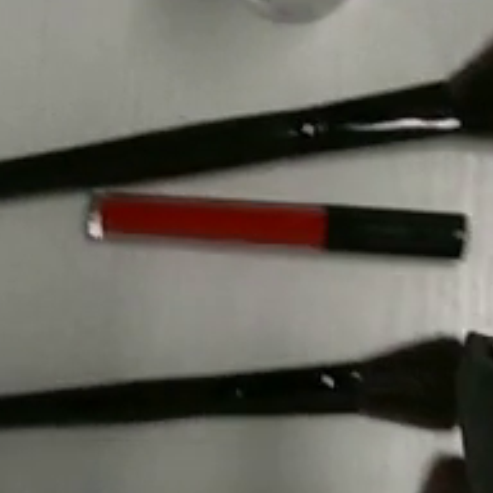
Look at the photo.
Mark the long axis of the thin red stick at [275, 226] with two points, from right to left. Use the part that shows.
[466, 240] and [87, 212]

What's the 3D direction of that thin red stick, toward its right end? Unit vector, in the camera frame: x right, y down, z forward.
x=0.99, y=0.08, z=-0.10

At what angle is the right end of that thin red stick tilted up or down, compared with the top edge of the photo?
4 degrees down

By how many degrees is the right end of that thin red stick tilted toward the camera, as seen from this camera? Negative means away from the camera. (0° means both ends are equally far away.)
4

